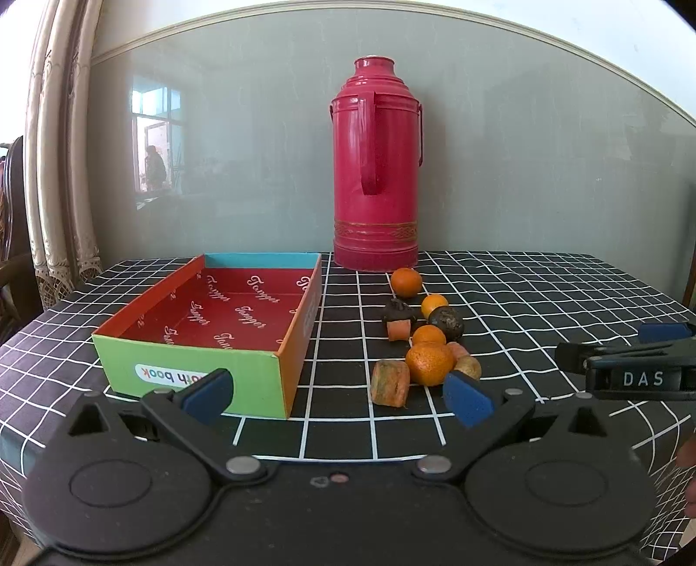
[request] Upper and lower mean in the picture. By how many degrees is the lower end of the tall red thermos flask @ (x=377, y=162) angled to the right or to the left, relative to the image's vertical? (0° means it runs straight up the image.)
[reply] To the left by 3°
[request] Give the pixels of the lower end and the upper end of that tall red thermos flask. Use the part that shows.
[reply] (x=371, y=271) and (x=381, y=56)
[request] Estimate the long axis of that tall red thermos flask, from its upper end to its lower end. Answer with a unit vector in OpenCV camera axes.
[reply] [-0.04, 0.93, 0.38]
